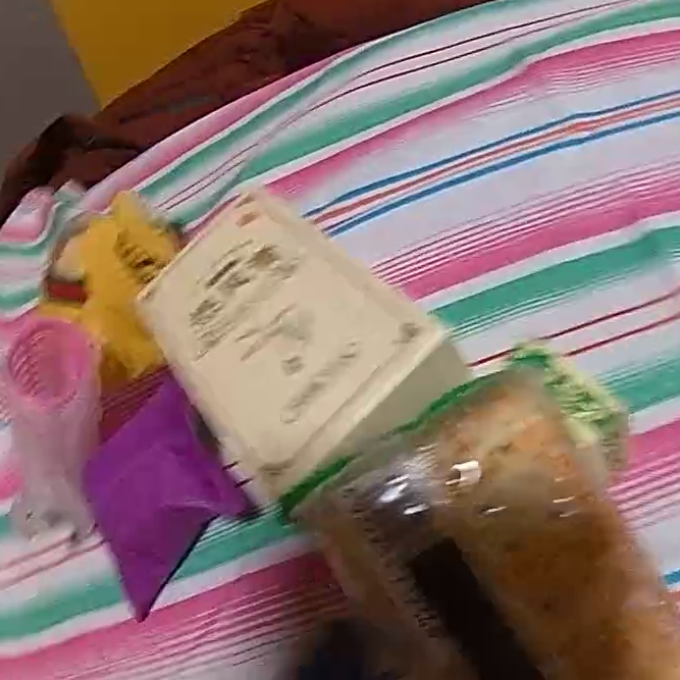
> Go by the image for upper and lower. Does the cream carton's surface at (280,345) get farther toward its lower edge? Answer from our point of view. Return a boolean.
false
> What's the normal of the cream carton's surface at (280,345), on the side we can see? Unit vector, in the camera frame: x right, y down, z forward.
x=-0.43, y=-0.53, z=-0.73
